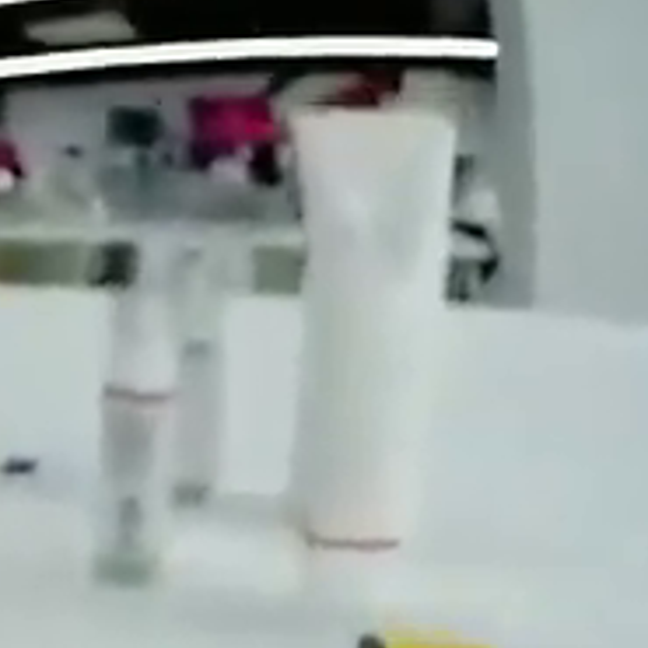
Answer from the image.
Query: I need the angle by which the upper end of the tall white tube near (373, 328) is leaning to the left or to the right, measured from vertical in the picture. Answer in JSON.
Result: {"direction": "right", "degrees": 3}
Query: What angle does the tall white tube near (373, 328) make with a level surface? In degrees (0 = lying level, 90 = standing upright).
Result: 89°
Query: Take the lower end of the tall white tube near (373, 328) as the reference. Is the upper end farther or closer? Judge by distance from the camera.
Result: closer
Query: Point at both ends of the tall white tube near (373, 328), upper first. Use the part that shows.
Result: (371, 107) and (349, 547)
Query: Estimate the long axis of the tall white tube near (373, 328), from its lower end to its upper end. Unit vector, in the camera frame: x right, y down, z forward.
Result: x=0.04, y=-0.99, z=-0.15
